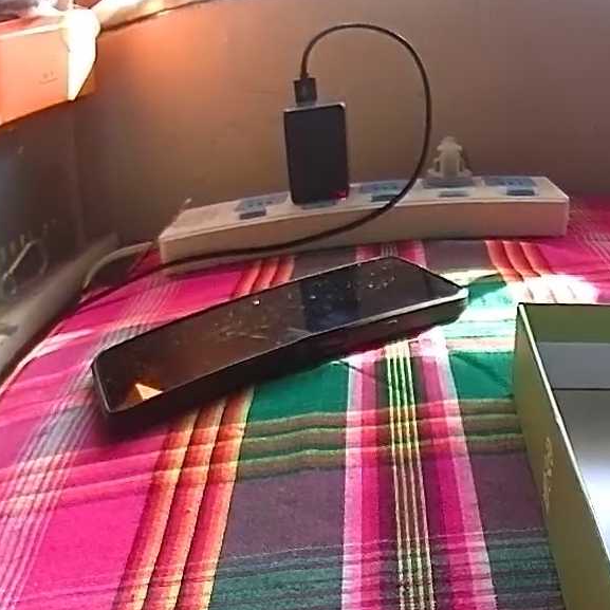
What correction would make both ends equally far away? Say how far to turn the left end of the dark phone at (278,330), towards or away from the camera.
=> Turn it 15 deg away from the camera
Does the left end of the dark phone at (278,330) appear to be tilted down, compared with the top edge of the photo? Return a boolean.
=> True
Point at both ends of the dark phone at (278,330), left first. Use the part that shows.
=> (98,399) and (464,280)
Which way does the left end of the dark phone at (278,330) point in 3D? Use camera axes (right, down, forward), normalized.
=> (-0.93, 0.25, -0.28)
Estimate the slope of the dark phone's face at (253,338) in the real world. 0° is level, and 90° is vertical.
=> 0 deg
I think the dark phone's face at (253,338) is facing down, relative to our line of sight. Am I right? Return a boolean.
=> False
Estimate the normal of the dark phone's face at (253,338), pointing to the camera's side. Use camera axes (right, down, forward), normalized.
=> (-0.14, -0.92, -0.38)
